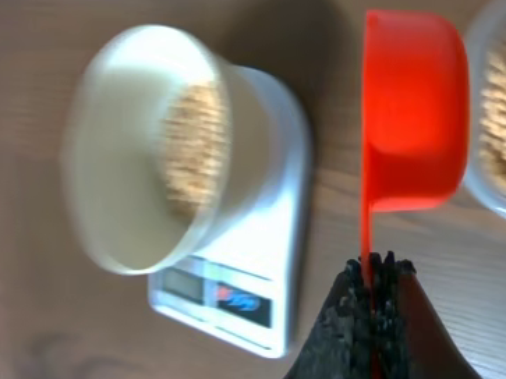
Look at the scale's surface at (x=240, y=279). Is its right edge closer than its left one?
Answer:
Yep.
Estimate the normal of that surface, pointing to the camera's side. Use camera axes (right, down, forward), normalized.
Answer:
(-0.69, 0.06, -0.72)
